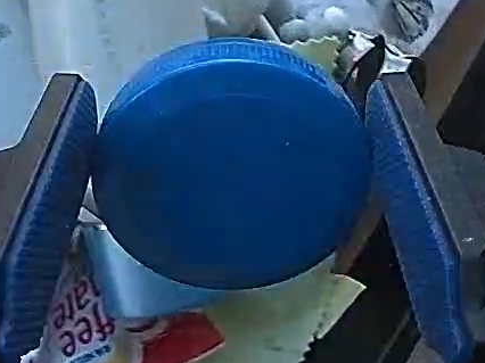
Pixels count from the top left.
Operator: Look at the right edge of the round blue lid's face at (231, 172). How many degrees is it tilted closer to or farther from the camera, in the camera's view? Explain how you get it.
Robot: Normal (right, down, forward): (0.06, 0.51, -0.86)
Result: 3 deg farther from the camera
